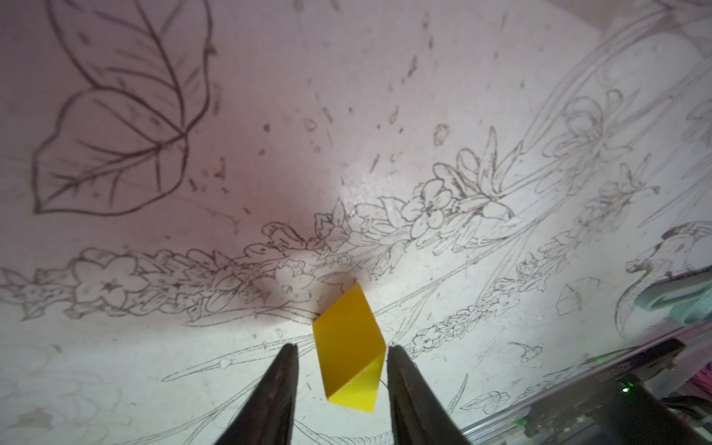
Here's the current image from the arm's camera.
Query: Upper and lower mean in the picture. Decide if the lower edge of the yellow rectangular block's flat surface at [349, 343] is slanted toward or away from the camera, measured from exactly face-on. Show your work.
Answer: Normal (right, down, forward): [-0.56, -0.58, -0.60]
Result: Toward
